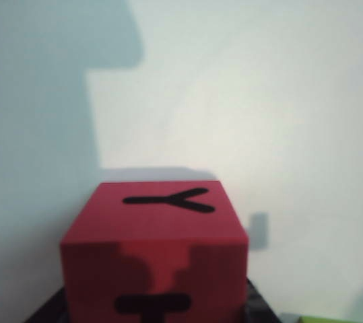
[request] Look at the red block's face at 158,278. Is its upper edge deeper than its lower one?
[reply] No.
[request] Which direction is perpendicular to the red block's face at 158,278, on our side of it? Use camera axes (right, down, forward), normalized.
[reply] (0.04, 0.27, -0.96)
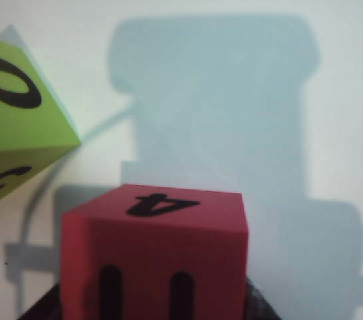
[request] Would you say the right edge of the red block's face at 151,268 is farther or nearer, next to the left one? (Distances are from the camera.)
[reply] Nearer.
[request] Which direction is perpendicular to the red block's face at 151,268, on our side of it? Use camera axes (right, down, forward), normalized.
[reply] (-0.15, 0.07, -0.99)
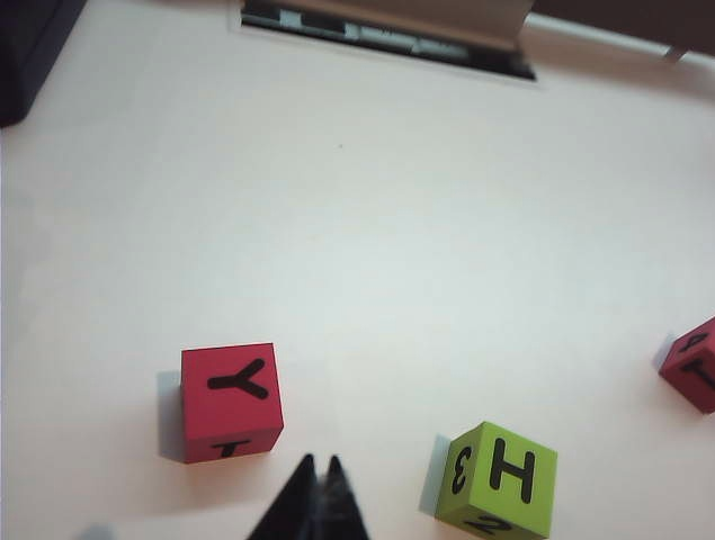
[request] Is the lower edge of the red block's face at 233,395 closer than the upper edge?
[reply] Yes.
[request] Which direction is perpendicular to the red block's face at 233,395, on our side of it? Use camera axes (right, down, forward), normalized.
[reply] (0.27, -0.54, -0.80)
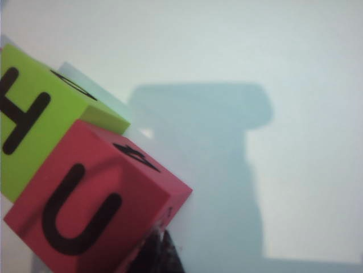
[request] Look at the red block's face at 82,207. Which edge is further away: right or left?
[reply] Left.
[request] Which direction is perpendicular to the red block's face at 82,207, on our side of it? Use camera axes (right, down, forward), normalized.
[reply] (-0.14, -0.14, -0.98)
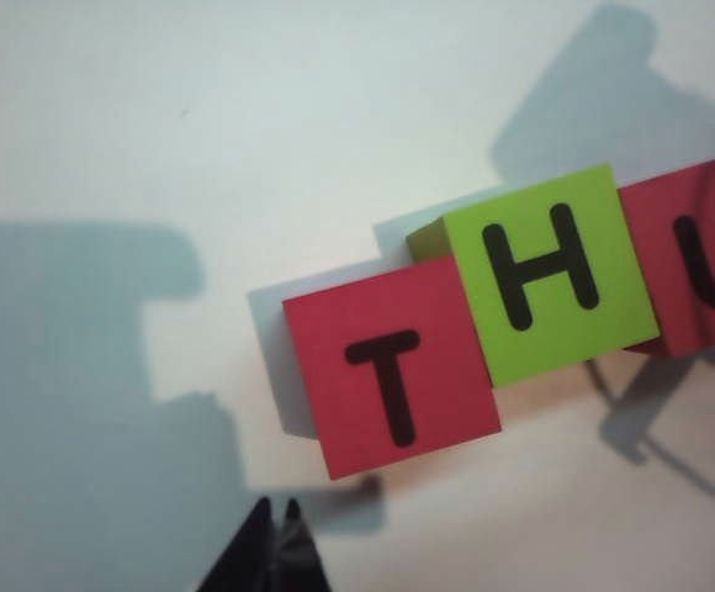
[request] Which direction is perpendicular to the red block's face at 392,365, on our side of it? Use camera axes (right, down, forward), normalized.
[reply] (0.12, -0.04, -0.99)
